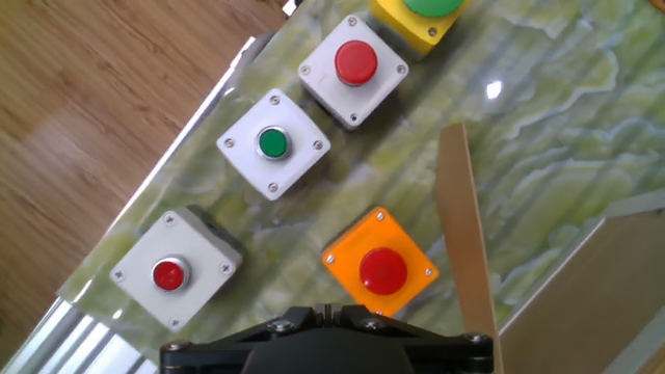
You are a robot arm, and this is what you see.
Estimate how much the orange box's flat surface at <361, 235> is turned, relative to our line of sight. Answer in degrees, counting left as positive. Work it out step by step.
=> Normal (right, down, forward): (0.01, -0.02, -1.00)
Result: -4
